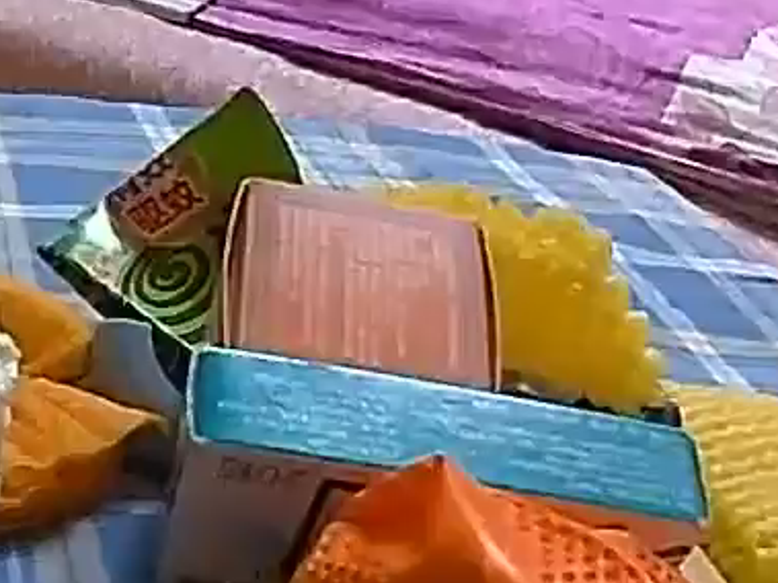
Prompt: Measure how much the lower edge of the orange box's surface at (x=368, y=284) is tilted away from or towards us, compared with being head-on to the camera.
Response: Towards by 37 deg

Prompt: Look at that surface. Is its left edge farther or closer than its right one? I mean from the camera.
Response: Closer

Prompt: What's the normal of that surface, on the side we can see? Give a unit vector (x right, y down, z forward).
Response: x=0.26, y=-0.58, z=-0.77

